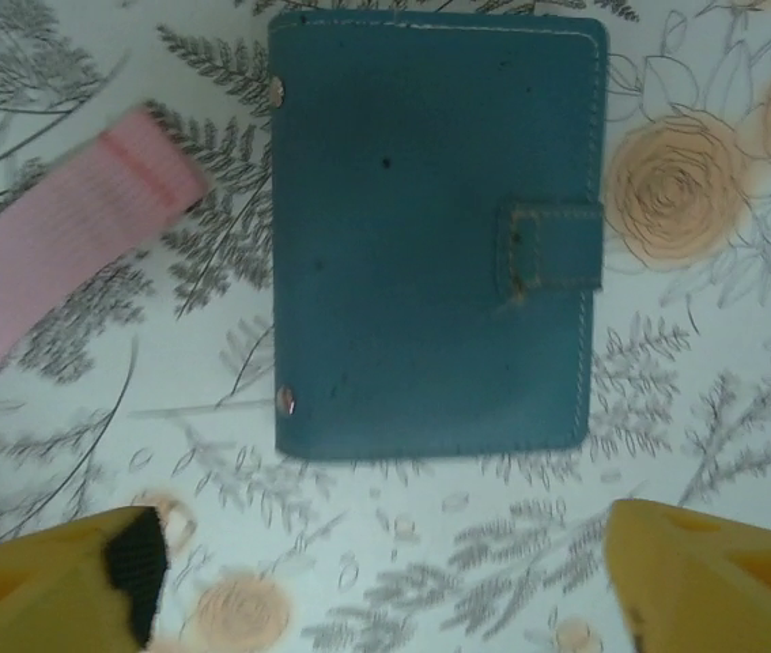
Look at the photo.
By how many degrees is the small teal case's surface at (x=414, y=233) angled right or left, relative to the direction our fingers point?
4° right
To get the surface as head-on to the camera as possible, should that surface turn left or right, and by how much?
turn it 8° left
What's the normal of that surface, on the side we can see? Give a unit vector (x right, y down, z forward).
(0.08, 0.17, -0.98)
